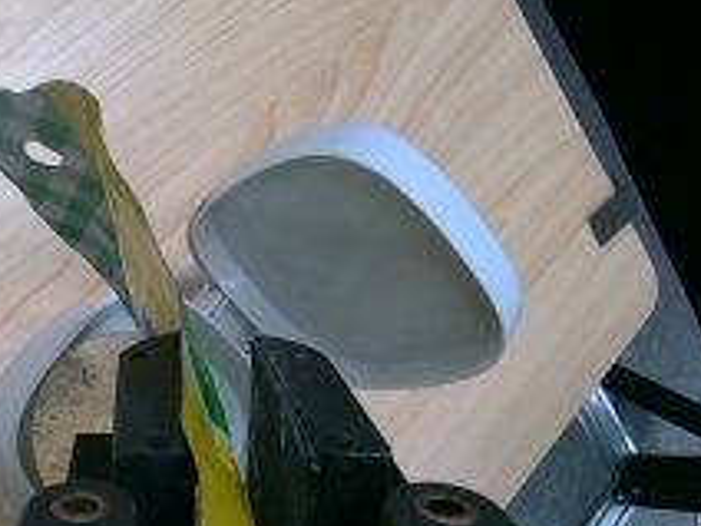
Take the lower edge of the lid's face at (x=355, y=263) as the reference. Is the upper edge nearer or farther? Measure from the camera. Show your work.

Normal (right, down, forward): x=-0.45, y=0.69, z=-0.57
Result: nearer

